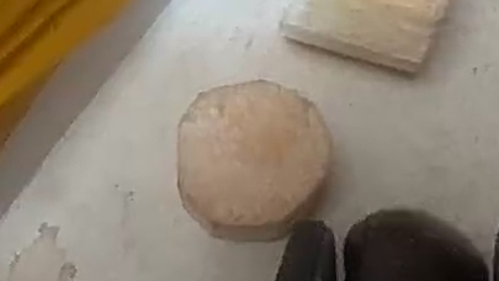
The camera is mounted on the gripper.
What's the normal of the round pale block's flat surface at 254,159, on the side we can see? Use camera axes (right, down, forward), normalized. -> (-0.14, -0.32, -0.94)
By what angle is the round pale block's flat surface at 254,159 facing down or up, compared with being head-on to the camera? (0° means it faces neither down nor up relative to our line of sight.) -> 18 degrees up
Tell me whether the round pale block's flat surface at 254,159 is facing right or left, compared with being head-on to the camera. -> left
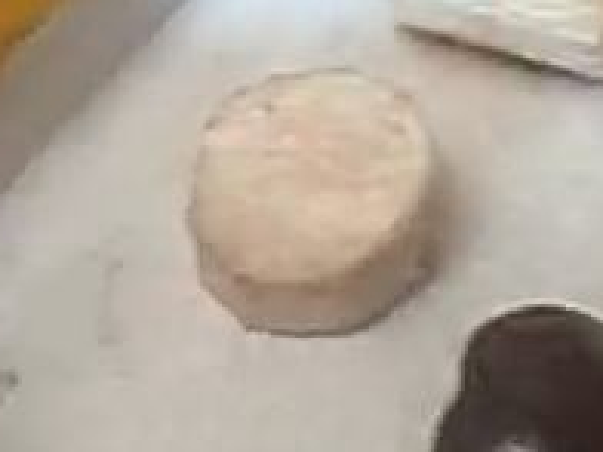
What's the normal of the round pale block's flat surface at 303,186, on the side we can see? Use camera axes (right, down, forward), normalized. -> (-0.27, -0.49, -0.83)
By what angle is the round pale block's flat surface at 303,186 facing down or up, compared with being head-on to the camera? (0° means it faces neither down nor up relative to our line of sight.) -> 32 degrees up
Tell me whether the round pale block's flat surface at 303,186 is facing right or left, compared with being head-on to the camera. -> left
